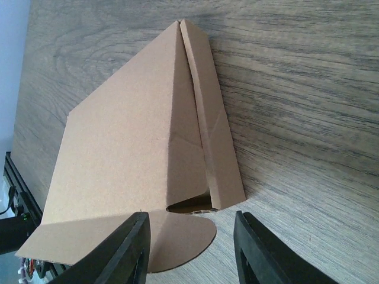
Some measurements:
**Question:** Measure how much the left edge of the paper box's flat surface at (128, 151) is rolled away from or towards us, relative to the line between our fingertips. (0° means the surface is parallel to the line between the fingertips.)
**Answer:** 43° away from us

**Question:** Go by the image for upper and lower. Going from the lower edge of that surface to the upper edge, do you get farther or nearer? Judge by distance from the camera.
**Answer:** farther

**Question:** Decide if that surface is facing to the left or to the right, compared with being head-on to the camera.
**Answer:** to the left

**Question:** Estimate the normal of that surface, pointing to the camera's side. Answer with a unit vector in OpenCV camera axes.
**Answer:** [-0.69, -0.31, -0.66]

